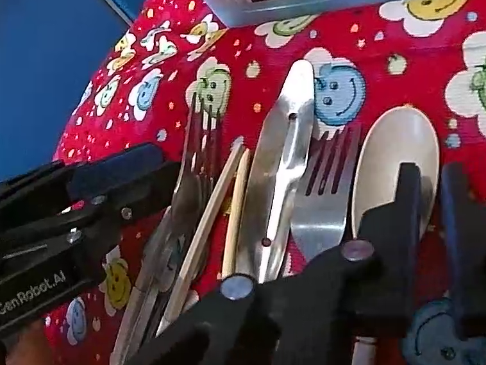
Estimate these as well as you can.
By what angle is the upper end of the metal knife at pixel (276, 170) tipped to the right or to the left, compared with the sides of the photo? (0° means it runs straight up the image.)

right by 15°

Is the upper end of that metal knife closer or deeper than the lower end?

deeper

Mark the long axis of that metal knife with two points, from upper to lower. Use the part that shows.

(308, 61) and (251, 280)

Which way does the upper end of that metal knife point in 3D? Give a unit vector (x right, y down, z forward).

[0.29, -0.94, 0.20]

